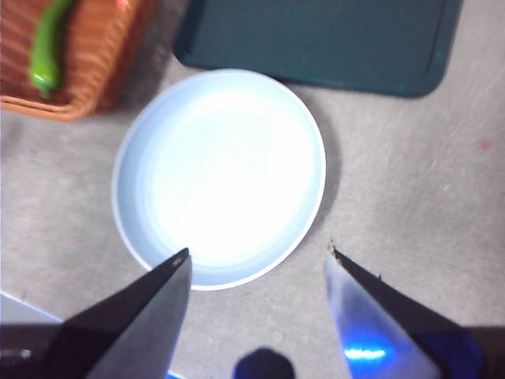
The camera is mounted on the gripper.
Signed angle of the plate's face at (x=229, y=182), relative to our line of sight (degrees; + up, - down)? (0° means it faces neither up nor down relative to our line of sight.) 15
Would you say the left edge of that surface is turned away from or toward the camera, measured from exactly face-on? Away from the camera.
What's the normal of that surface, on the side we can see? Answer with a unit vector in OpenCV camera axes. (-0.29, -0.22, -0.93)
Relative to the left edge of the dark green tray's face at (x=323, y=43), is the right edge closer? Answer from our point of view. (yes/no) Yes.
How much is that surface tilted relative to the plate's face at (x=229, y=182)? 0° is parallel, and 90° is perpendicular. 1°.
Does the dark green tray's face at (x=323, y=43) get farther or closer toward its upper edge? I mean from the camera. Farther.
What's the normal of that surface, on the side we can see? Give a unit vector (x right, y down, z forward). (-0.29, -0.24, -0.92)
